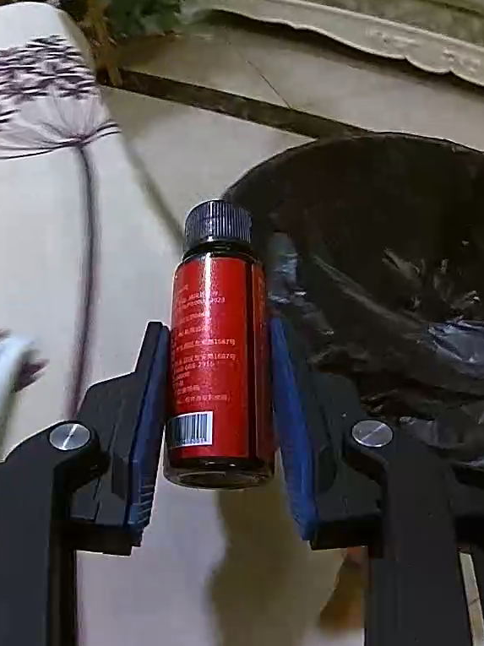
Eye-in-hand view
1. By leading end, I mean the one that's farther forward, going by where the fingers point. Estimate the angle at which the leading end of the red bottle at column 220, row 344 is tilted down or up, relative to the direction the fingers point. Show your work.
Ends: upper column 219, row 199; lower column 222, row 488
Axis, lower to upper (right, down, forward): (-0.03, -0.90, 0.43)
Fingers: (-0.05, -0.47, 0.88)
Result: up by 36 degrees
